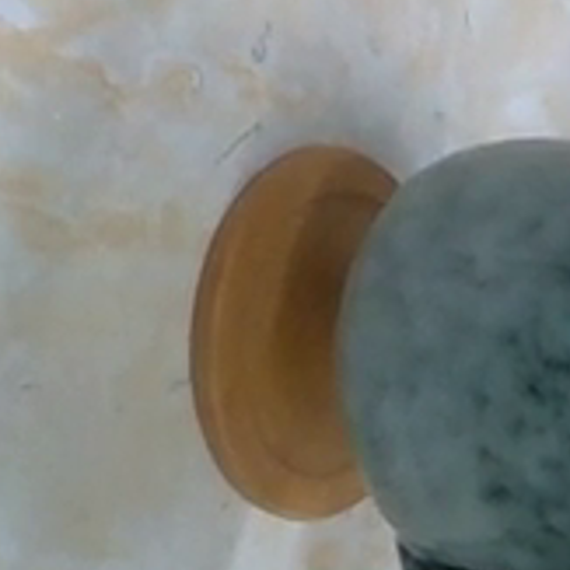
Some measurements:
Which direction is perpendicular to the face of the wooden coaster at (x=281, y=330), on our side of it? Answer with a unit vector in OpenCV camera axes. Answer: [0.78, 0.09, -0.62]
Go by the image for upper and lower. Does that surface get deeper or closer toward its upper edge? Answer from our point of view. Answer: closer
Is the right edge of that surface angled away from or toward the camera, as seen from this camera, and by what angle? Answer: 51° away
